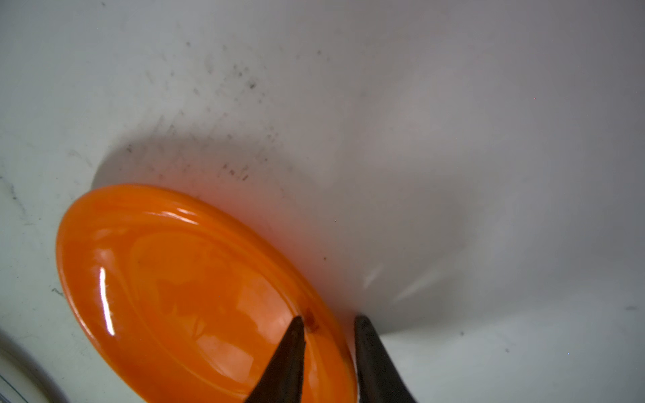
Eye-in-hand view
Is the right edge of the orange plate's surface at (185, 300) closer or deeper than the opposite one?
Closer
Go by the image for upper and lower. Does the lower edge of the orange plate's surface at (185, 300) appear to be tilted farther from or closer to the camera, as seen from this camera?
Farther
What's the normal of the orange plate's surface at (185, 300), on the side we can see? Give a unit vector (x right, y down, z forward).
(-0.24, 0.37, -0.90)
